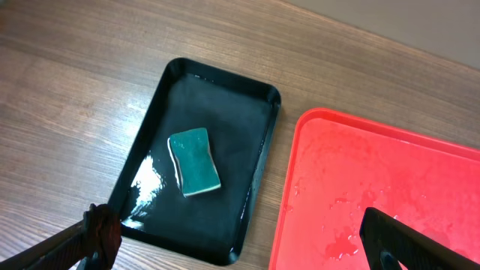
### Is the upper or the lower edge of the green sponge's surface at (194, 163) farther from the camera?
The upper edge

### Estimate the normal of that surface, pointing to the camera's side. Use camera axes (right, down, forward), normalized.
x=0.09, y=-0.27, z=-0.96

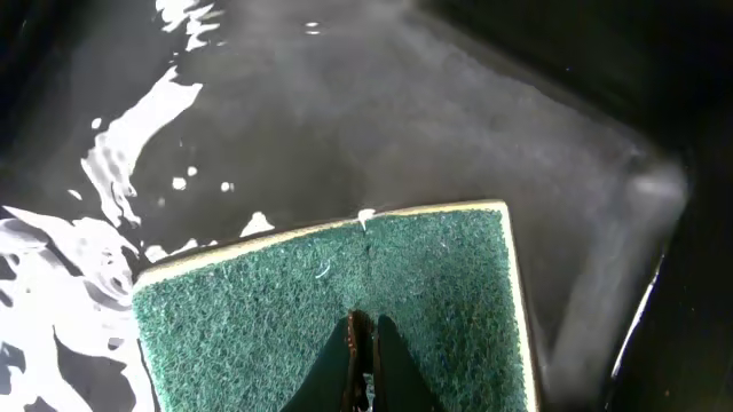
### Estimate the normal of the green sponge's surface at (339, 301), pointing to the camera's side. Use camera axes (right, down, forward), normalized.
x=0.01, y=0.03, z=-1.00

